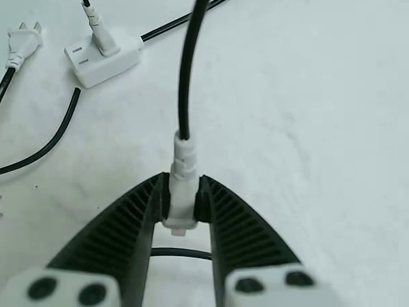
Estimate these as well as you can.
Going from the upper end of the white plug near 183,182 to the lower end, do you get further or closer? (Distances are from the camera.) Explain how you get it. Ends: lower 179,235; upper 187,132
Axis, upper to lower (right, down, forward): [-0.10, 0.91, 0.39]
Result: further
